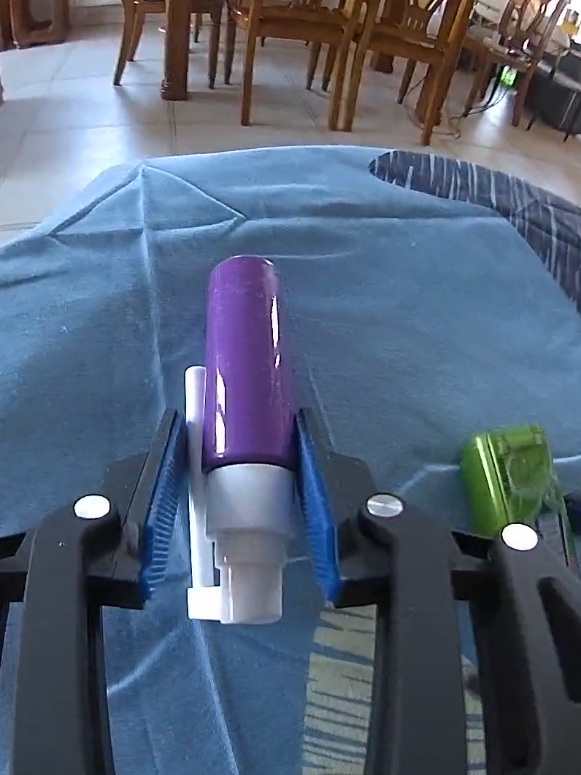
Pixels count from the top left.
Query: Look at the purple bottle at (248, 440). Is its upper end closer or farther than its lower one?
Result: Farther
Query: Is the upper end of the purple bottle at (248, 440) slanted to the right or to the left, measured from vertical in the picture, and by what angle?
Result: 1 deg left
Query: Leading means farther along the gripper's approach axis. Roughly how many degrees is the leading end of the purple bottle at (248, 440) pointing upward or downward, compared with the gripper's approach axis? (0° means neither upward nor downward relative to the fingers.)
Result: 32 deg up
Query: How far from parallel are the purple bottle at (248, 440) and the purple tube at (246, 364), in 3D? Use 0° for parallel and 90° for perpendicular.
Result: 1 deg
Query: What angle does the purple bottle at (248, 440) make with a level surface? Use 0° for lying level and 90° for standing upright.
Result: 4 deg
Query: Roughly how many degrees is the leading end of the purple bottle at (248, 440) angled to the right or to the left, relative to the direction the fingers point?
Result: 1 deg left
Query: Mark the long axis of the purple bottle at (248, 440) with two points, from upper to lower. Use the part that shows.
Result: (243, 256) and (253, 623)
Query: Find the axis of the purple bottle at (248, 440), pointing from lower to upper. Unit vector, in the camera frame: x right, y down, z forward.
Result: (-0.08, -0.84, 0.54)
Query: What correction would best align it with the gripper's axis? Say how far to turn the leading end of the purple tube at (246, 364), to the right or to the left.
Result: Turn it 2 deg right
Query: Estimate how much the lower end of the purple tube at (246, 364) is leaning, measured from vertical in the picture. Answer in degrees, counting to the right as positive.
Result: 3
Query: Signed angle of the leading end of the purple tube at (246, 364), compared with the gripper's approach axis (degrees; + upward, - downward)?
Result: 31
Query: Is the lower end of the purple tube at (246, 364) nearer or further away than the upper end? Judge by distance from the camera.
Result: Nearer
